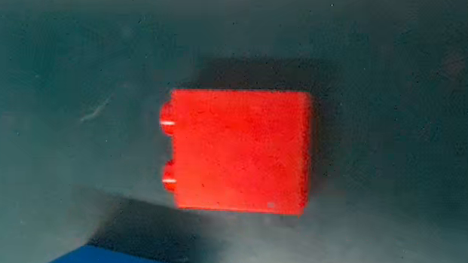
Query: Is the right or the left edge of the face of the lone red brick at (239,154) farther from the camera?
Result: the left edge
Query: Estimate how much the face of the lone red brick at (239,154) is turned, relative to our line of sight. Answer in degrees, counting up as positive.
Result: -4
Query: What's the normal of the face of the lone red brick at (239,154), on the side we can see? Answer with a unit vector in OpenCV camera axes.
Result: x=-0.21, y=0.03, z=-0.98
